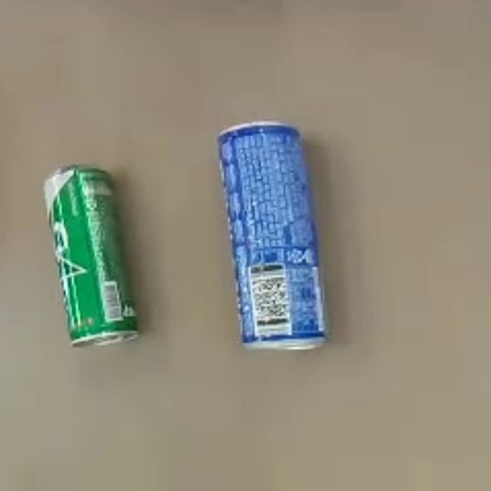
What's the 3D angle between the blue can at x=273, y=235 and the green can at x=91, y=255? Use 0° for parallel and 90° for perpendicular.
3°
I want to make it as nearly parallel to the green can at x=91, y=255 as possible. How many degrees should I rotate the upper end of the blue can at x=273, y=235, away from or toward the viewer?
turn it 2° away from the viewer
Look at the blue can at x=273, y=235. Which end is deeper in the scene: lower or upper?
upper
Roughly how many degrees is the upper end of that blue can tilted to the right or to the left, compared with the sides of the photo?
8° left
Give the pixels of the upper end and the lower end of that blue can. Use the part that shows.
x=255, y=122 and x=287, y=349
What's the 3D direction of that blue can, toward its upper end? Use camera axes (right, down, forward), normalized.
[-0.12, -0.98, 0.15]
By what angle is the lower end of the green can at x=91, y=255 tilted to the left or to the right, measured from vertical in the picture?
9° right
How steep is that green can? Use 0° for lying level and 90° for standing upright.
0°
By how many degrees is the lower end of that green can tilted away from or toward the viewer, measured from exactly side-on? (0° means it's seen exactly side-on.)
12° toward
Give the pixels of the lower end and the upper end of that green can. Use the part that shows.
x=104, y=343 and x=76, y=166
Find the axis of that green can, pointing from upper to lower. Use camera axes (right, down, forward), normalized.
[0.15, 0.97, -0.18]
